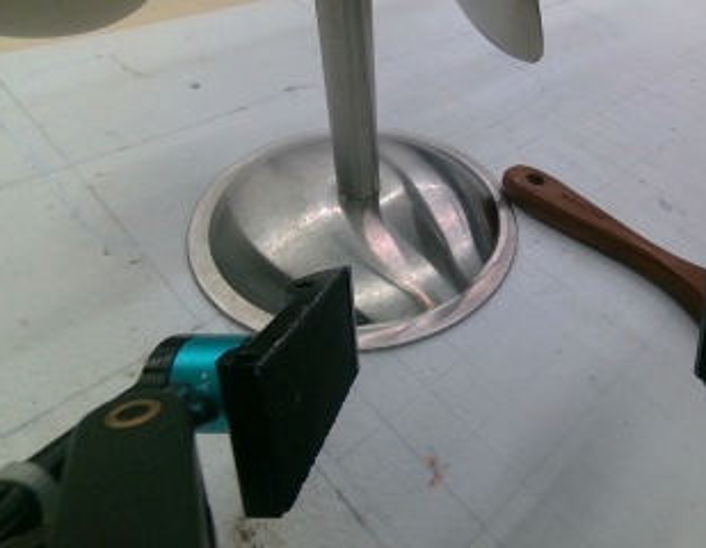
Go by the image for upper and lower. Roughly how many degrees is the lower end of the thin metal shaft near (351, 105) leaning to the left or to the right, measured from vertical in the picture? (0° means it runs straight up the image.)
Right by 4 degrees
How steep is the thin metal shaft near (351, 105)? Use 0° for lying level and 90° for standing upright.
87 degrees
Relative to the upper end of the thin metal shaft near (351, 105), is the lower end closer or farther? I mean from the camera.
Farther
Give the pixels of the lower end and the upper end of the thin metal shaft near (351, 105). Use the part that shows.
(358, 199) and (343, 0)
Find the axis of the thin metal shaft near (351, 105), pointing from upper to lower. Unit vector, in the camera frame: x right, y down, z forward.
(0.07, 0.68, 0.73)
